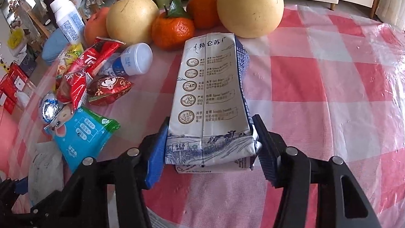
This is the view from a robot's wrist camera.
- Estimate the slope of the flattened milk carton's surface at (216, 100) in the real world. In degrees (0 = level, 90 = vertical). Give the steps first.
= Normal (right, down, forward): (-0.34, -0.47, -0.81)
Up: (-0.22, -0.45, -0.86)
Result: 8°
